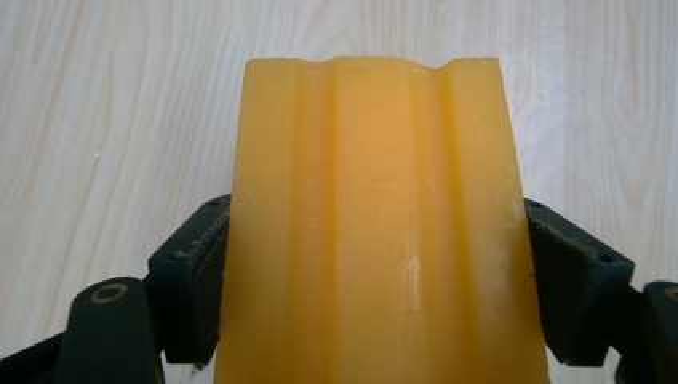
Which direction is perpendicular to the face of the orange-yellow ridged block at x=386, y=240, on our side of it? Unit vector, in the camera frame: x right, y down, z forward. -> (-0.01, -0.22, -0.97)
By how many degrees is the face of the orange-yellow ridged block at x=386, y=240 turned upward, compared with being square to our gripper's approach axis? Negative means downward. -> 30
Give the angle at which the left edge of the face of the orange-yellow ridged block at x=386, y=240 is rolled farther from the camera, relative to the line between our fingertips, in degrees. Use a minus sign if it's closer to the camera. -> 1
